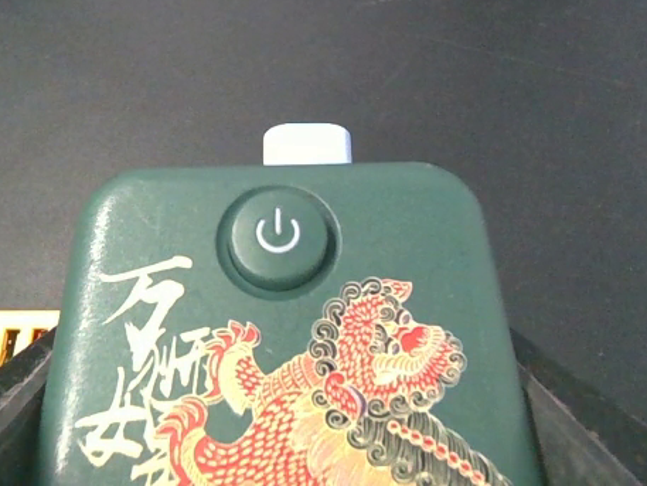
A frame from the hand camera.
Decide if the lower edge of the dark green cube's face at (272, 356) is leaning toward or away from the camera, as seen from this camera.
Toward.
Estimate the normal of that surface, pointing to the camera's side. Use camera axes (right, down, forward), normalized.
(0.09, -0.33, -0.94)
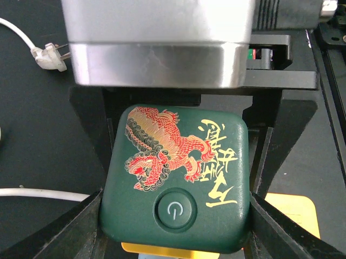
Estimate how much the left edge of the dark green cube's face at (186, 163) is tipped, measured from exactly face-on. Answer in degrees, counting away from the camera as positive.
-4
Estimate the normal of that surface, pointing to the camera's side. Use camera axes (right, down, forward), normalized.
(0.00, -0.36, -0.93)
